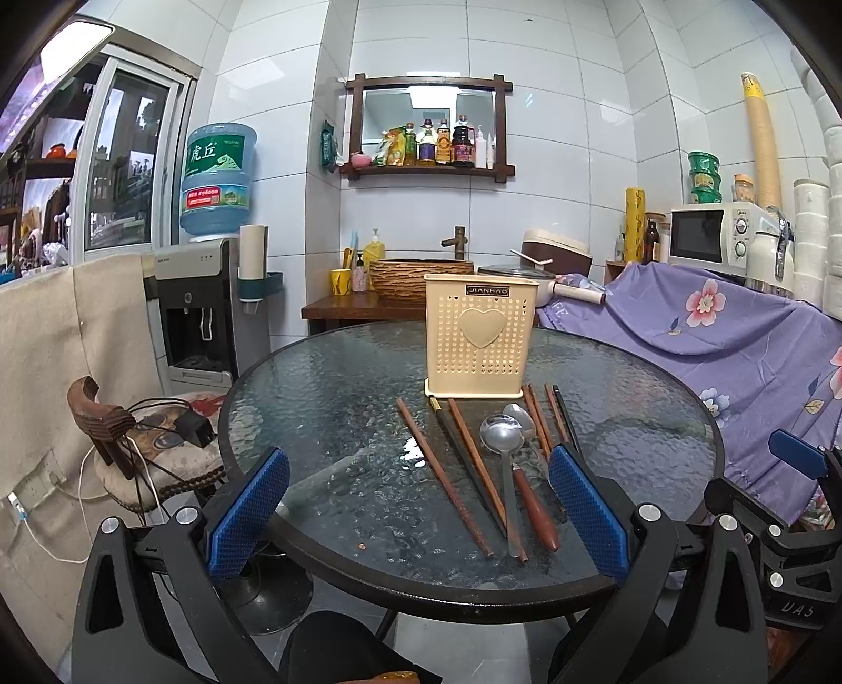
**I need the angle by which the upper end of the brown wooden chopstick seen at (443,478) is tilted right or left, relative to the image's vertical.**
Left by 31°.

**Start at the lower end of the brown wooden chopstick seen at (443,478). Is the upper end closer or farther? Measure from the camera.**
Farther.

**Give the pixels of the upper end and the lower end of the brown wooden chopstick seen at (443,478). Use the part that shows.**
(397,398) and (490,556)

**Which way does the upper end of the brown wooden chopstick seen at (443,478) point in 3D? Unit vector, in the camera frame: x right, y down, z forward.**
x=-0.31, y=-0.30, z=0.90

